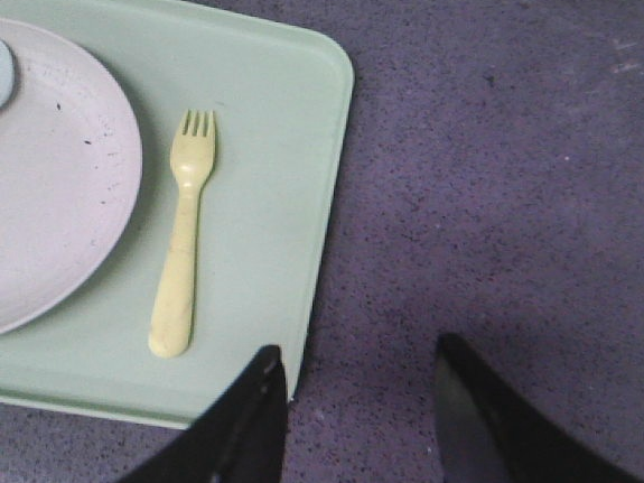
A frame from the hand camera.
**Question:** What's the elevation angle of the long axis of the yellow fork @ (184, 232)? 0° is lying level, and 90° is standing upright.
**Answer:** 1 degree.

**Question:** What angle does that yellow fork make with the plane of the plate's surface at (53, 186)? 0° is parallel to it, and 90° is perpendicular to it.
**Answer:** 2 degrees.

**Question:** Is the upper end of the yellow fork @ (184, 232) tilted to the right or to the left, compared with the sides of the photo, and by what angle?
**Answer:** 7 degrees to the right.

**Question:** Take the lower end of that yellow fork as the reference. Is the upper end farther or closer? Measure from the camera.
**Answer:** Farther.

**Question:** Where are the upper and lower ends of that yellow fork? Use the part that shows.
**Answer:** (198, 110) and (169, 357)

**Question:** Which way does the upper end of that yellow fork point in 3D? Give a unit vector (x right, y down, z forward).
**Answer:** (0.03, -0.95, 0.30)

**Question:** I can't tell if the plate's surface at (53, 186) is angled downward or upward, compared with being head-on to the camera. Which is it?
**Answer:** Upward.

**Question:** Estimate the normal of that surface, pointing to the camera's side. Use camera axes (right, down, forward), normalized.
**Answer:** (0.07, -0.25, -0.97)

